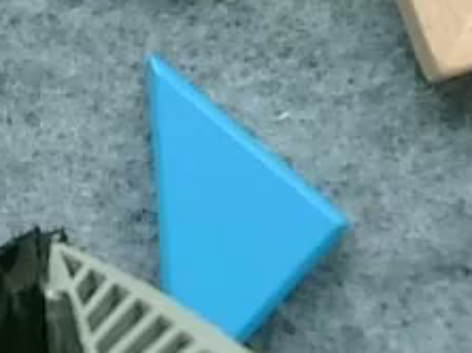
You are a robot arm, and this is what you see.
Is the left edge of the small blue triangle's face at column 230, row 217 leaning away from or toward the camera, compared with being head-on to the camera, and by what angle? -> 2 deg away from the camera.
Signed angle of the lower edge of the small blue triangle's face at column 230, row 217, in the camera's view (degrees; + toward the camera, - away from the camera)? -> 0
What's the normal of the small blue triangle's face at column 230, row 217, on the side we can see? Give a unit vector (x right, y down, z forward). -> (-0.03, -0.05, -1.00)
